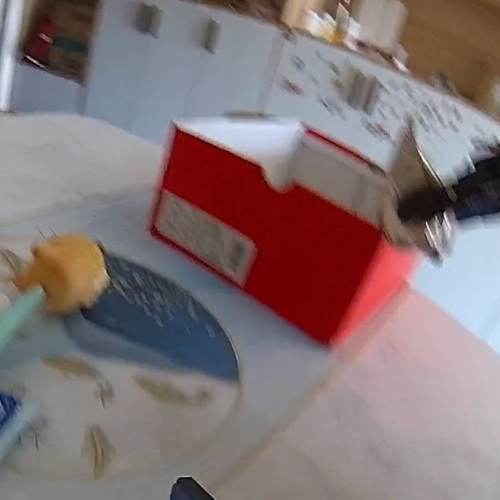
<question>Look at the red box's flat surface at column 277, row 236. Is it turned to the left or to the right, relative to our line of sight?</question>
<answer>Left.</answer>
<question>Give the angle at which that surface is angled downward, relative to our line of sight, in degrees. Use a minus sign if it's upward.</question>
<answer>10</answer>
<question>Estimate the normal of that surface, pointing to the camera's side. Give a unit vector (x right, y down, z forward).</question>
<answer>(-0.49, 0.18, -0.85)</answer>
